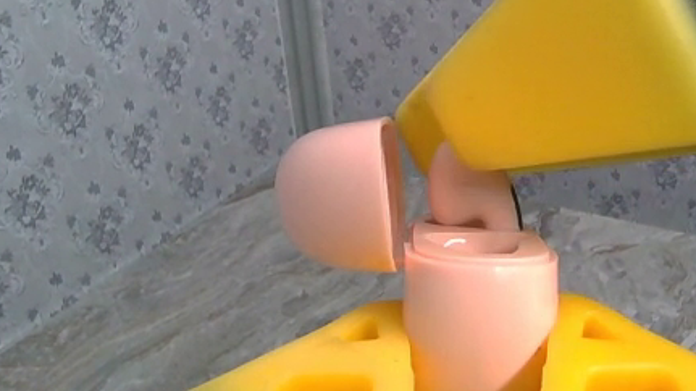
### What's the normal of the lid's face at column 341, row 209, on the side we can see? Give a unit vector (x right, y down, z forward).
x=-0.51, y=0.24, z=-0.83

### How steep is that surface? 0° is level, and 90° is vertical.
75 degrees

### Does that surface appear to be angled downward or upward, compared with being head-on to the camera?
down

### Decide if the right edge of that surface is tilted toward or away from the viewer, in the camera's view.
toward

